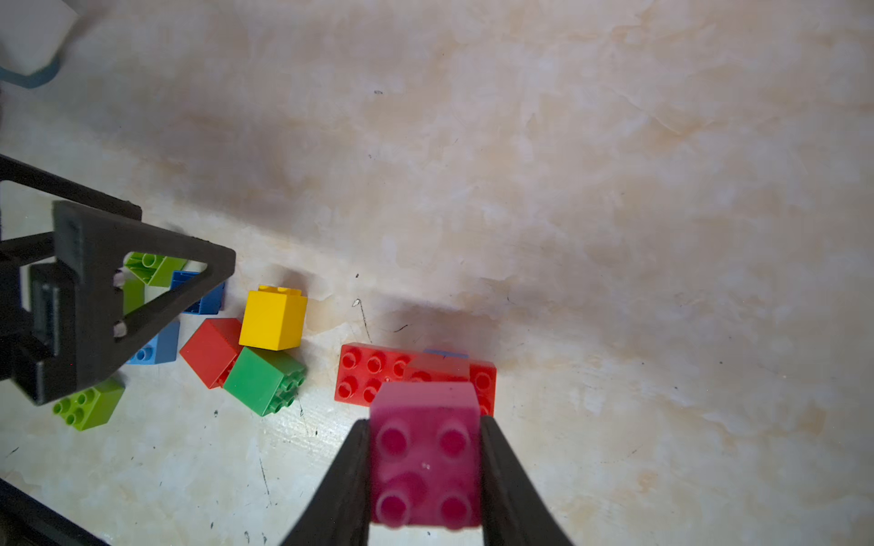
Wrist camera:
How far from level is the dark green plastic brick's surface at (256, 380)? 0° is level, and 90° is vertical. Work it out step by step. Normal (right, down, forward): [-0.10, -0.13, -0.99]
Up: [-0.09, -0.14, -0.99]
Result: 1 deg
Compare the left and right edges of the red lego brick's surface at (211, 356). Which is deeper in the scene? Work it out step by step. Normal (right, down, forward): [-0.09, -0.15, -0.99]
Result: left
